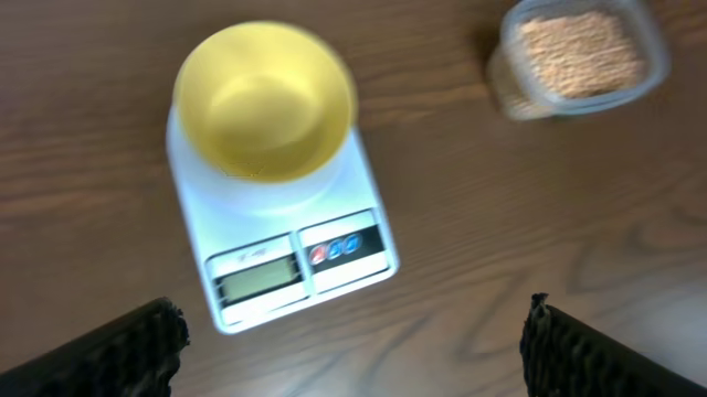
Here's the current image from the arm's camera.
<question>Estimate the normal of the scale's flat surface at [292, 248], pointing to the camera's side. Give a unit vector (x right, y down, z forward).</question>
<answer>(0.24, -0.10, -0.97)</answer>
